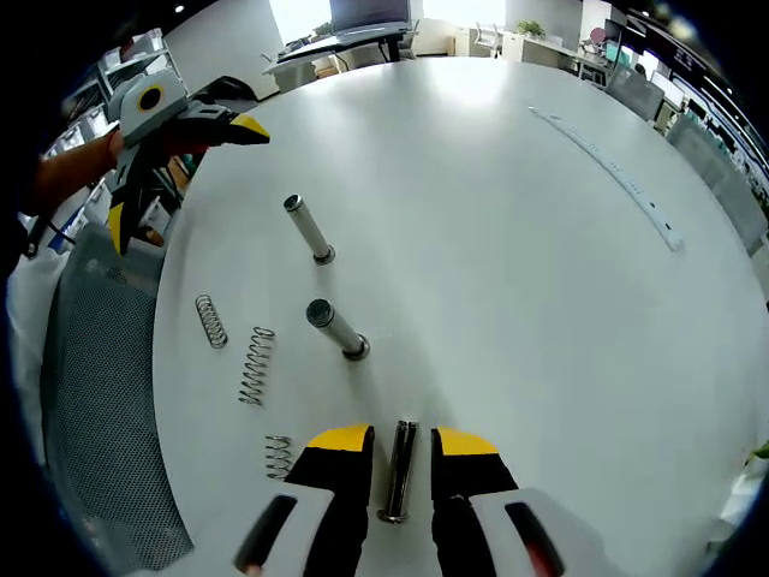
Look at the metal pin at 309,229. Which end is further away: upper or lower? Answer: The lower end.
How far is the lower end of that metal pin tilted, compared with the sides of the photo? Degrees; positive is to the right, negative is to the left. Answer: 31
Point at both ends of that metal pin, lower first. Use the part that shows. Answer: 329,262 and 290,196
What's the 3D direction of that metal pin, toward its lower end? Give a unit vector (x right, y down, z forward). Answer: [0.15, 0.45, 0.88]
